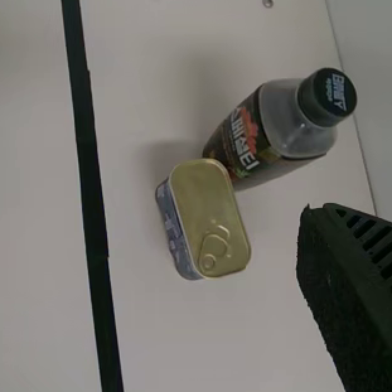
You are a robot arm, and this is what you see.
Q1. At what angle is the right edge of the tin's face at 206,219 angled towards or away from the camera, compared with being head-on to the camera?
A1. 20° away

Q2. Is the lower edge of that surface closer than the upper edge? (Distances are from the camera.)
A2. yes

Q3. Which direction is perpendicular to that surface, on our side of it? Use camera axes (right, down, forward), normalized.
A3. x=0.32, y=-0.20, z=-0.92

